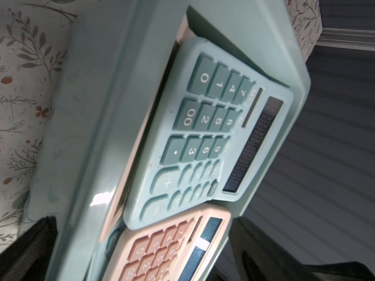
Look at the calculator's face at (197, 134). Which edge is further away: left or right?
right
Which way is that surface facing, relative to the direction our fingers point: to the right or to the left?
right
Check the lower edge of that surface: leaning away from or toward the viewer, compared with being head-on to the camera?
away
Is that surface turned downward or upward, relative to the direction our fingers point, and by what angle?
down by 2 degrees
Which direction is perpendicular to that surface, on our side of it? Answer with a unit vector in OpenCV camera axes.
[0.70, 0.46, -0.54]
